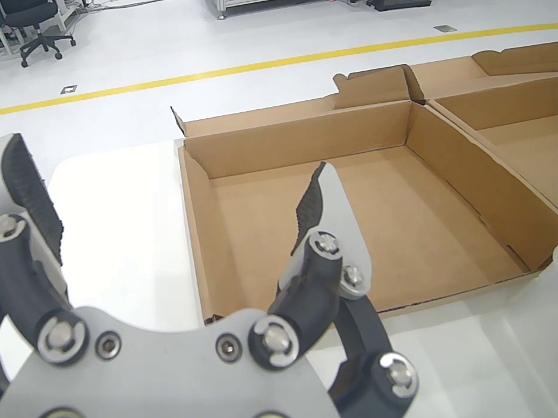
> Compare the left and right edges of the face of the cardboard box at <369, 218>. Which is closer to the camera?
left
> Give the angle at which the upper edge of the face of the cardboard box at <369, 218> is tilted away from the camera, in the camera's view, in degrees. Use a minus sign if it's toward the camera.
39
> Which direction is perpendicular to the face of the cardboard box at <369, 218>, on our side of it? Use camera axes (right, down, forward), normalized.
[0.09, -0.62, -0.78]
